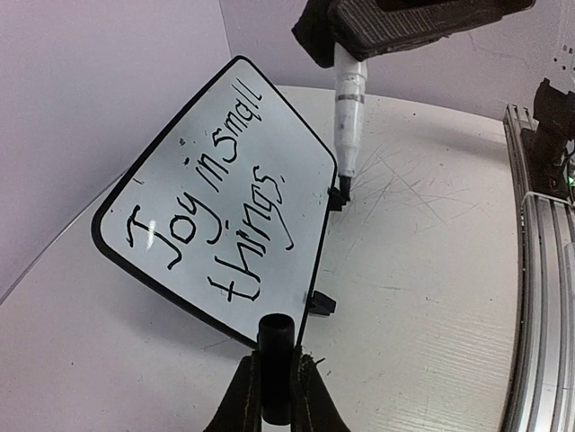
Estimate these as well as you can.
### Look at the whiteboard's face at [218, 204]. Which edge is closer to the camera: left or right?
the left edge

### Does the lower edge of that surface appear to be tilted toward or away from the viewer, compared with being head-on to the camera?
toward

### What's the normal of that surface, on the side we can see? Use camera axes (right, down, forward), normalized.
x=0.74, y=-0.29, z=-0.61

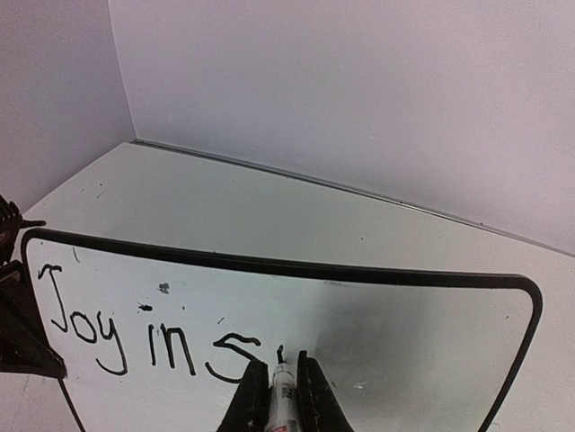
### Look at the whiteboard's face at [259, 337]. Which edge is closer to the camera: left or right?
the right edge

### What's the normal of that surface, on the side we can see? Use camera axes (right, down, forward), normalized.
x=-0.14, y=0.20, z=-0.97

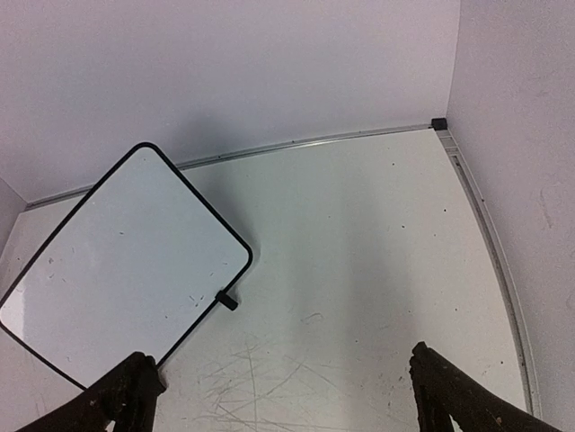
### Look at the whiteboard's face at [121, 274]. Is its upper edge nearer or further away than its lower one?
nearer

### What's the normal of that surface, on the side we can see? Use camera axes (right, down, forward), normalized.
x=0.57, y=0.12, z=-0.81

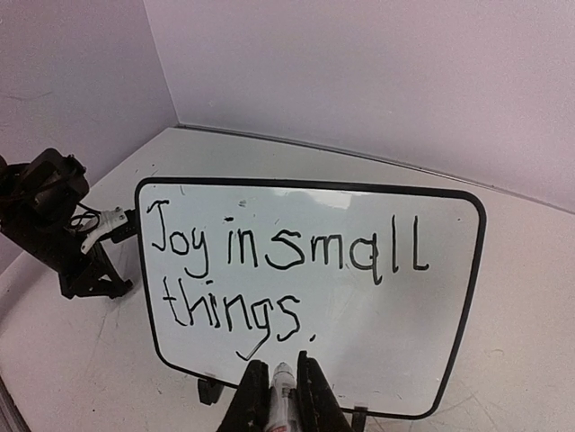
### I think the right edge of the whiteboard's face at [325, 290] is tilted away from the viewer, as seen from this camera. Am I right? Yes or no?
no

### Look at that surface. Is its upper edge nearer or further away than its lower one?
nearer

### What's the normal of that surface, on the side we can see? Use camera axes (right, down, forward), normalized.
x=-0.29, y=0.28, z=-0.92

